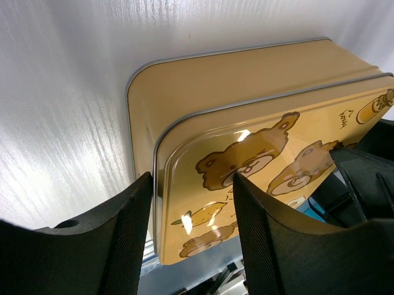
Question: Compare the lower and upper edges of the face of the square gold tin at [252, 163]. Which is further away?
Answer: The lower edge

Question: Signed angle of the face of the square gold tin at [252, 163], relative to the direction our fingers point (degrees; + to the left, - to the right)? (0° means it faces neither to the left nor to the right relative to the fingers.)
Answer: -24

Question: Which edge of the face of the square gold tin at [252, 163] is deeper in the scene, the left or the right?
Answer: The right edge

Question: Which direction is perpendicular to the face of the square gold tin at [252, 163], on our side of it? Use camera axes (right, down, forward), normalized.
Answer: [0.42, 0.69, -0.59]

